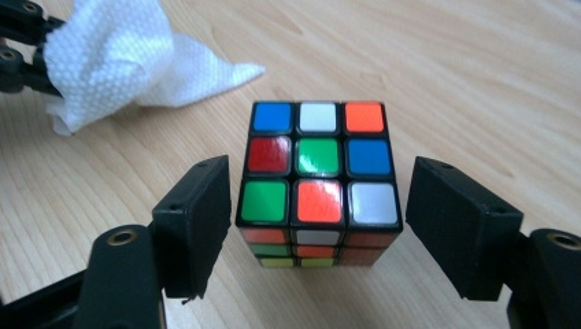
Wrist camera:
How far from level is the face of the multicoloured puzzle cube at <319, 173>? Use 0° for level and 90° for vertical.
2 degrees

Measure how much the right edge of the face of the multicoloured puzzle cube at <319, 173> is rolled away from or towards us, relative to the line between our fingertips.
Towards us by 2 degrees

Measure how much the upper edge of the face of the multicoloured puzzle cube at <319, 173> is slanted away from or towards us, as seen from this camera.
Away from us by 28 degrees

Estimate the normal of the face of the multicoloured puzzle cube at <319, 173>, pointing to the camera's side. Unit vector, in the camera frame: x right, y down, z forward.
[-0.03, -0.49, -0.87]

